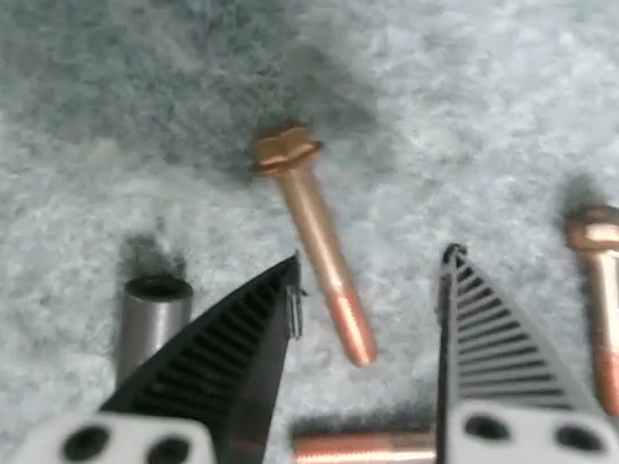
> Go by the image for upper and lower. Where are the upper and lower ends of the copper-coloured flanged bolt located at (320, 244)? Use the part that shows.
(274, 128) and (368, 364)
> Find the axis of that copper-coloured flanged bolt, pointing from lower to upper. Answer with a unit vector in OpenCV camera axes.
(-0.35, -0.88, -0.33)
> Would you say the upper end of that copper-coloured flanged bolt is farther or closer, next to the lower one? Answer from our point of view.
closer
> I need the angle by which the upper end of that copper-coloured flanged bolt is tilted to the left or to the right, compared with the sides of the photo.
22° to the left
